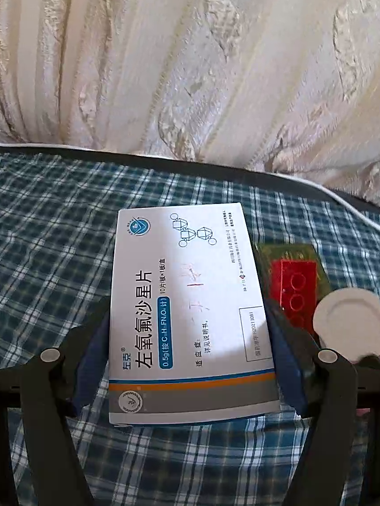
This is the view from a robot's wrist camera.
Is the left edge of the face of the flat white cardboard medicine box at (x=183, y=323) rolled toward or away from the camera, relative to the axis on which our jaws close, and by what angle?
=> 1 degree away
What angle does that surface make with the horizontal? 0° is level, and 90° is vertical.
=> 13 degrees
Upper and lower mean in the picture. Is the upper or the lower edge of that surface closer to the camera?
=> lower
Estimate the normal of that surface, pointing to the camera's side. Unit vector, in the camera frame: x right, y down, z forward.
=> [0.00, -0.53, -0.85]
